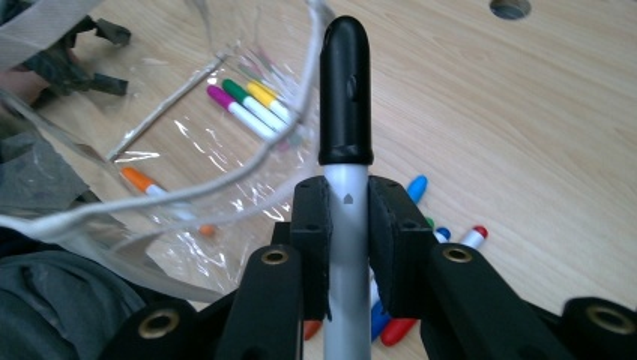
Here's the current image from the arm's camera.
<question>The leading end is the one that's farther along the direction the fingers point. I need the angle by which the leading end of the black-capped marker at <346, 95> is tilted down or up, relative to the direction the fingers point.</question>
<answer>up by 70°</answer>
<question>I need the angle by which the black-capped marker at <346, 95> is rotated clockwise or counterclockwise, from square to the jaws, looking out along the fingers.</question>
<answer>counterclockwise by 1°</answer>
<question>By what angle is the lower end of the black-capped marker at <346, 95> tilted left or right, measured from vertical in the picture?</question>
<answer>right by 1°</answer>
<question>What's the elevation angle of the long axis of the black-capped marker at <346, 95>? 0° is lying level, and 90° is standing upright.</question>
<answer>23°</answer>
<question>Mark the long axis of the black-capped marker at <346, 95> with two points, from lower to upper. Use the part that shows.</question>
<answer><347, 166> and <345, 16></answer>
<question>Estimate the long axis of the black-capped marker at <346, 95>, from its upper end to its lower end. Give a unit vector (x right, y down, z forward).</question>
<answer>[0.01, 1.00, -0.03]</answer>
